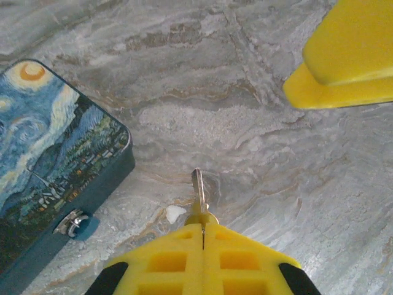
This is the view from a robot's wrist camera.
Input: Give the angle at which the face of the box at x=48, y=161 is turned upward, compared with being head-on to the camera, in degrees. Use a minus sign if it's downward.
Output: 19
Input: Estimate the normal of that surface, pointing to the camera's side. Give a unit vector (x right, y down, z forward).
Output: (0.16, -0.36, -0.92)
